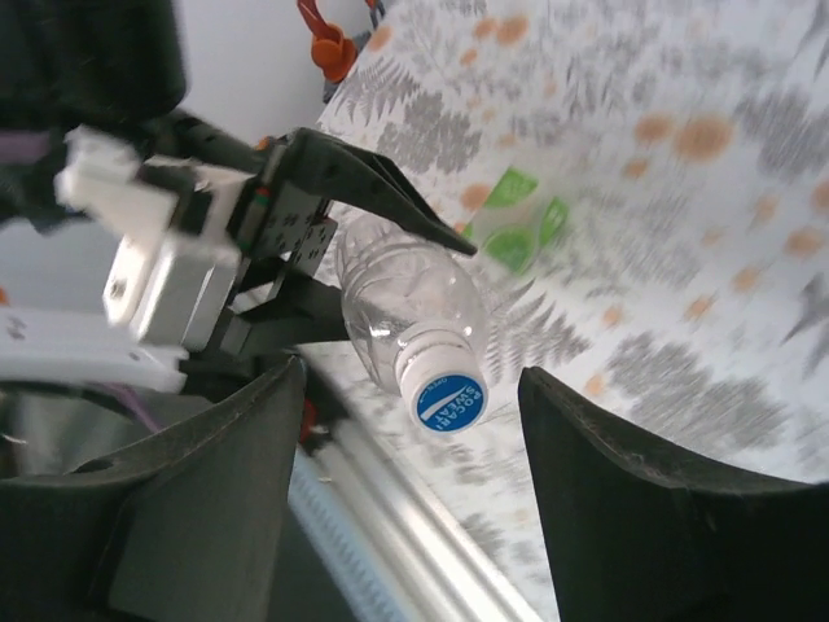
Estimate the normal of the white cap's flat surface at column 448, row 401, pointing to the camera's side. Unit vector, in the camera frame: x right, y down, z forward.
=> x=0.19, y=0.40, z=-0.90
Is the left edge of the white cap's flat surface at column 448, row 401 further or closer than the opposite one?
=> closer
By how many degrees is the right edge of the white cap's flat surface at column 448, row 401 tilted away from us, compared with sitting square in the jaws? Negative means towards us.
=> 11
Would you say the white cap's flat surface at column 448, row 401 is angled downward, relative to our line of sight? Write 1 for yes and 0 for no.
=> 1
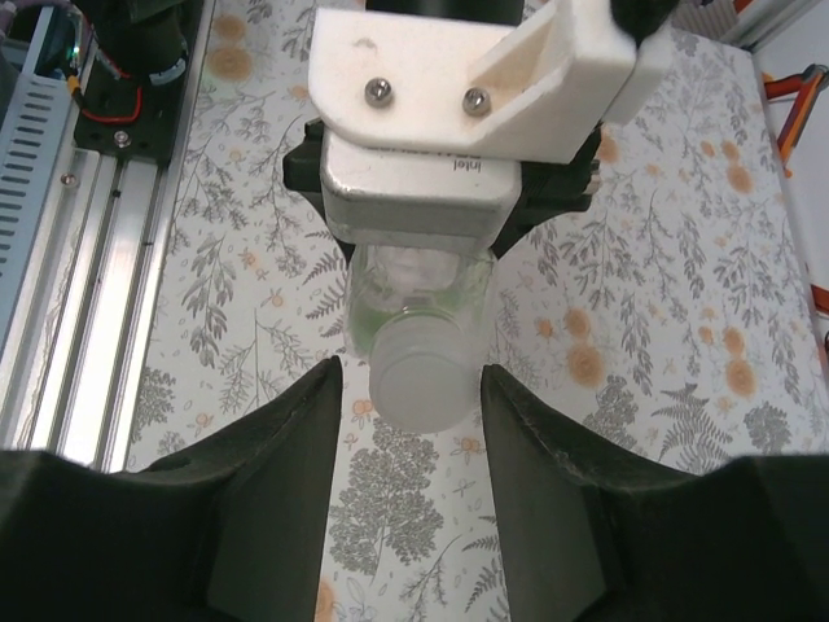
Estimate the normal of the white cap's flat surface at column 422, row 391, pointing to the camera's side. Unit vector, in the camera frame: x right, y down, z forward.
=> x=0.02, y=0.41, z=-0.91
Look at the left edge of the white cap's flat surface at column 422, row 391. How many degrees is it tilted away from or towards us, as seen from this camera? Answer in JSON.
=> {"direction": "towards", "degrees": 2}
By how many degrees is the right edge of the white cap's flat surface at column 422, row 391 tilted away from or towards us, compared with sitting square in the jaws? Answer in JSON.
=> {"direction": "away", "degrees": 2}
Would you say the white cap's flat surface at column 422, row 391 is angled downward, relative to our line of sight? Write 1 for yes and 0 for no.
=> 1
